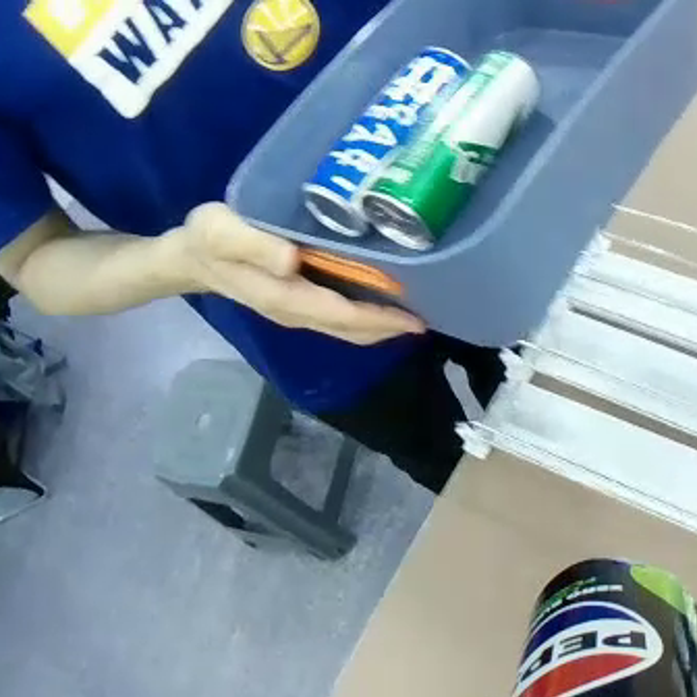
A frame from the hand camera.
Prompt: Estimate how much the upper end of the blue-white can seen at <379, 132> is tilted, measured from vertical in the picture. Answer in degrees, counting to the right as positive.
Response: 39

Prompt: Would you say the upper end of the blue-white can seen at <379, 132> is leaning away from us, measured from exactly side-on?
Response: Yes.

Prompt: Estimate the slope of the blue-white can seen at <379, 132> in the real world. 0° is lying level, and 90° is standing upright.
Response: 3 degrees.

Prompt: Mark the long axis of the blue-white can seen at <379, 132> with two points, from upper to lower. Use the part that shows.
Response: <450, 48> and <313, 219>

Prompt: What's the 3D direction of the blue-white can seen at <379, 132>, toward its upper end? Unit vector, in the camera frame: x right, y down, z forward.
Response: (0.53, -0.84, 0.12)

